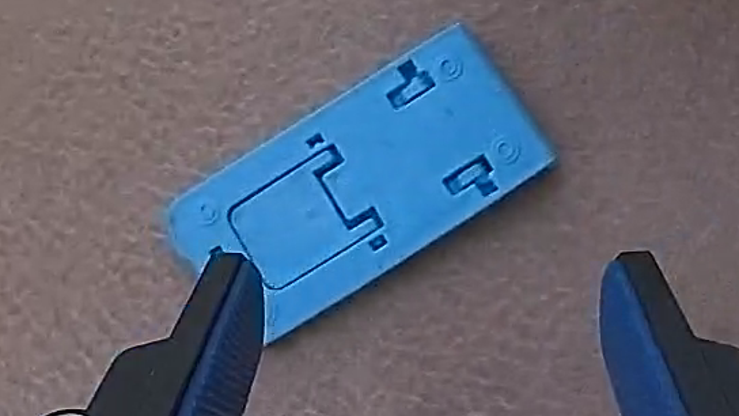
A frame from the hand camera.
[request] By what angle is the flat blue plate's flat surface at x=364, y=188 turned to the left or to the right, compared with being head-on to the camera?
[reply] left by 8°
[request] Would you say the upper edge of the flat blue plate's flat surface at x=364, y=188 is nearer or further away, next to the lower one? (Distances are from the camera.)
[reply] further away
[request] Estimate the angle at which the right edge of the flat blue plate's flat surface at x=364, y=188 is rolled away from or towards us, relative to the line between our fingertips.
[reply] towards by 4°
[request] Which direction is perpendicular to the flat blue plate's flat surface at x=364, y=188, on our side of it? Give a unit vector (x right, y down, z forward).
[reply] [-0.13, -0.13, -0.98]
